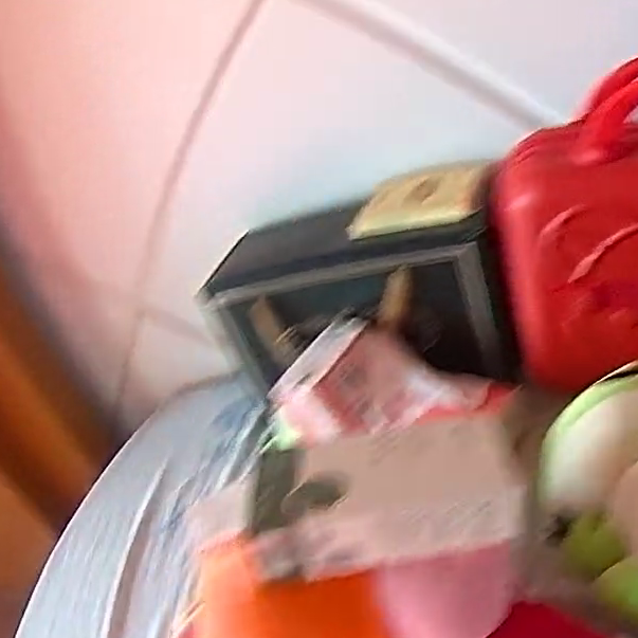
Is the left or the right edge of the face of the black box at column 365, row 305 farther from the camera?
Left.
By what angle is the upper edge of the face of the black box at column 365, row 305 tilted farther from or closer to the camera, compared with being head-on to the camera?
34 degrees closer.
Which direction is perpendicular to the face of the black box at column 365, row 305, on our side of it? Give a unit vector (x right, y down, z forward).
x=-0.31, y=0.56, z=-0.77
